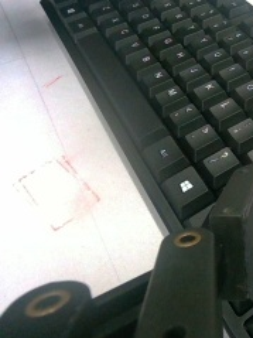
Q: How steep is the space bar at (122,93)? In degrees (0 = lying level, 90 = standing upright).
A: 0°
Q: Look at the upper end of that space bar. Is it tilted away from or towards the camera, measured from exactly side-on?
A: Away from the camera
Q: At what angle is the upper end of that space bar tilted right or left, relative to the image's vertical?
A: 32° left
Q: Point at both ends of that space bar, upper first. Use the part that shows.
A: (86,36) and (154,143)
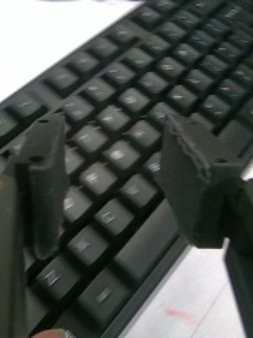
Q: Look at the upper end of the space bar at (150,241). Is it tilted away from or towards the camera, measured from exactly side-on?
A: Away from the camera
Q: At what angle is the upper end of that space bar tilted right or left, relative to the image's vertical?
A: 36° right
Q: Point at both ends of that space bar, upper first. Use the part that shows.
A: (175,207) and (124,277)
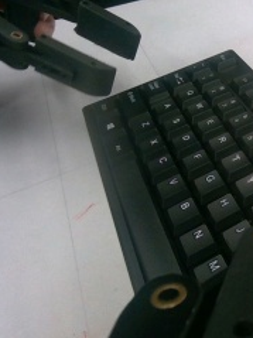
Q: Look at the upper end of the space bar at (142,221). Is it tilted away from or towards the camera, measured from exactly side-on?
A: Away from the camera
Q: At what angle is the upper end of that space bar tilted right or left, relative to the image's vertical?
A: 19° left
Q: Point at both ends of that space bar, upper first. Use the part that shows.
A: (121,161) and (163,281)
